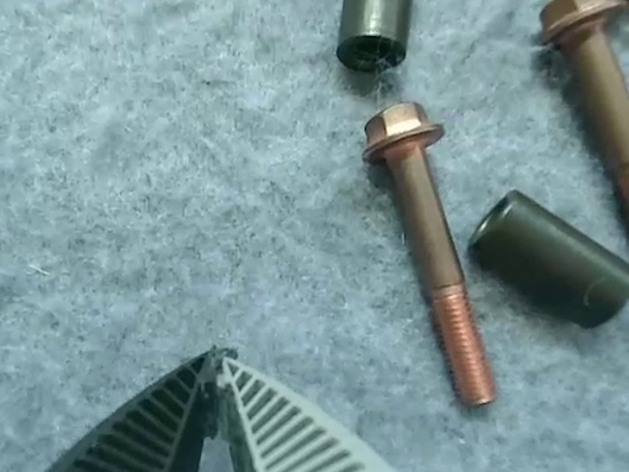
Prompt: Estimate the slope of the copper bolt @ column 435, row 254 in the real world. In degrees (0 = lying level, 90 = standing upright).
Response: 6 degrees

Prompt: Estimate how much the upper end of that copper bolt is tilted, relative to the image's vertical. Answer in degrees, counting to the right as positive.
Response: -16

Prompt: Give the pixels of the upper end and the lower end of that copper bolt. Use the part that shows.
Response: column 393, row 106 and column 479, row 405

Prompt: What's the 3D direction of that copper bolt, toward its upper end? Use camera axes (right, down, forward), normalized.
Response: [-0.28, -0.96, 0.07]

